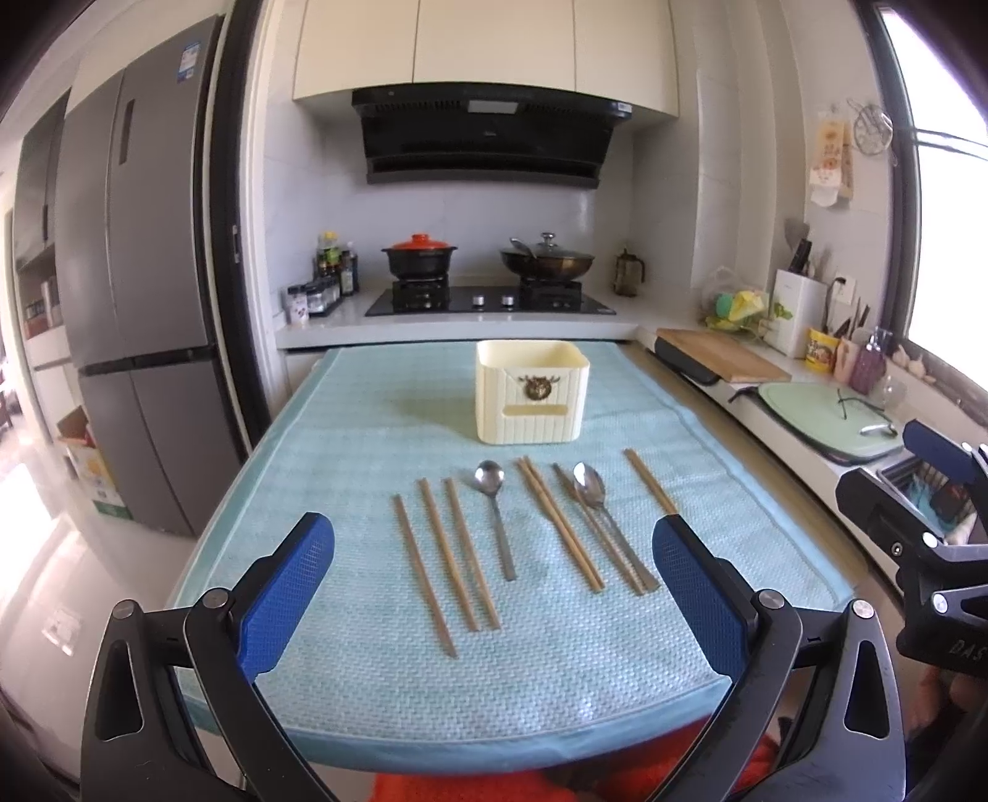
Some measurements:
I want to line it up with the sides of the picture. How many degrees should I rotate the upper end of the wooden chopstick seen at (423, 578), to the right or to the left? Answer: turn it 20° right
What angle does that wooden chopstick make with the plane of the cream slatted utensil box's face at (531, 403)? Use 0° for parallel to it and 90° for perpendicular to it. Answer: 72°
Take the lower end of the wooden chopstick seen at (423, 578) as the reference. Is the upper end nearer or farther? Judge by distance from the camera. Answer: farther
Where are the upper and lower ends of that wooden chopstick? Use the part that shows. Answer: (395, 495) and (454, 658)
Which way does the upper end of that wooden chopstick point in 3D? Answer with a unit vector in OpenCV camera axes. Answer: [-0.39, -0.40, 0.83]
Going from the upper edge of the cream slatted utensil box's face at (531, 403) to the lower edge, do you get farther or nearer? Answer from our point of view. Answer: farther
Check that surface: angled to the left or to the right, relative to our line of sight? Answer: right
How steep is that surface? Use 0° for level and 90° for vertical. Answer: 89°
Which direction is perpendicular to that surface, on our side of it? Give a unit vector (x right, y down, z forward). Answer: [0.08, 0.46, -0.88]
